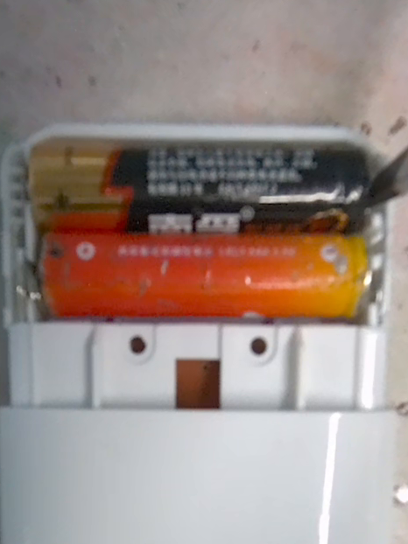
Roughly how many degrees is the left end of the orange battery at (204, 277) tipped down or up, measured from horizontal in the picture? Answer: 0 degrees
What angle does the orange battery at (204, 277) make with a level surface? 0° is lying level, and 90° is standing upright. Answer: 2 degrees
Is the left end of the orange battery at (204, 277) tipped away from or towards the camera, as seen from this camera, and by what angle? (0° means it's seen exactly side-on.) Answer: Towards the camera by 3 degrees
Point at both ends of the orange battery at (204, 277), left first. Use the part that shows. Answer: (40, 279) and (369, 276)
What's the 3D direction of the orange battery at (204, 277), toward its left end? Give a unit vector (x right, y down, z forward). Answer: (-1.00, 0.00, -0.05)
